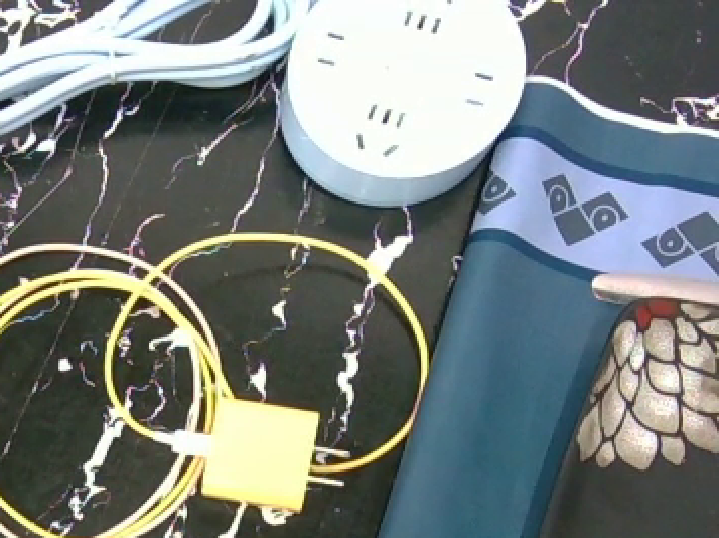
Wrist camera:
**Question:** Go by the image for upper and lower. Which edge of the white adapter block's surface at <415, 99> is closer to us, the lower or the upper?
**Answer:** Lower.

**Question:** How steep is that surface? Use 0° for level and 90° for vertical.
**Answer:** 5°.

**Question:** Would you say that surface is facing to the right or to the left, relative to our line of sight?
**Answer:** Right.

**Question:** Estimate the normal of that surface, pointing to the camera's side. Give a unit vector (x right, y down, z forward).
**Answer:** (0.16, -0.35, -0.92)

